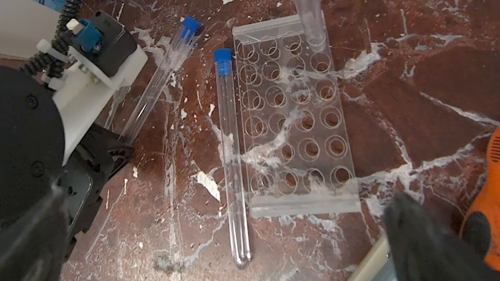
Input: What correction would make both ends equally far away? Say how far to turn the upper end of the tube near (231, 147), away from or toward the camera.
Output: turn it away from the camera by 1 deg
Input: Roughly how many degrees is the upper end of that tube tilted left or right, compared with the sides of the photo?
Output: left by 5 deg
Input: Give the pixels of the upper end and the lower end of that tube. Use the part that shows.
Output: (221, 49) and (242, 267)
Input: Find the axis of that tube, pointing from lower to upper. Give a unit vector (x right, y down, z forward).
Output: [-0.11, -0.99, -0.01]
